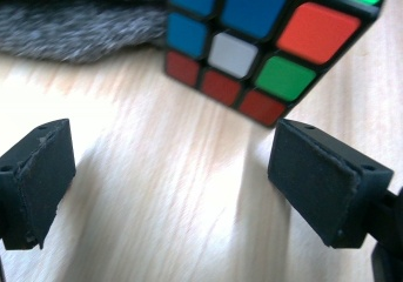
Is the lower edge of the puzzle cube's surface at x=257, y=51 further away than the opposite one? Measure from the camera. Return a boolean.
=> True
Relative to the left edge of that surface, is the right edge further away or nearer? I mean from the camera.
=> Nearer
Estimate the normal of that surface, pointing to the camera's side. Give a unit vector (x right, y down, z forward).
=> (-0.44, 0.75, -0.50)
